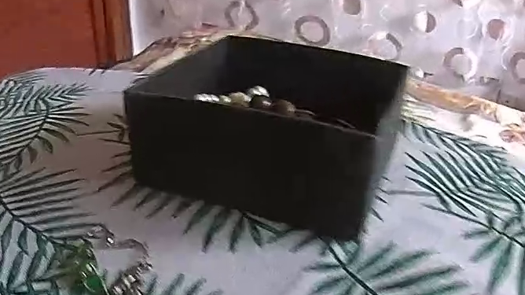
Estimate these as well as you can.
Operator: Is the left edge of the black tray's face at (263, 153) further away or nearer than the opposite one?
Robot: further away
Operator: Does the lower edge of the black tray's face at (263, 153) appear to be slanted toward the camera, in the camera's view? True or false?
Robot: false
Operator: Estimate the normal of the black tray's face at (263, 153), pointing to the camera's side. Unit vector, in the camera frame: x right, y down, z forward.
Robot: x=-0.37, y=0.43, z=-0.82
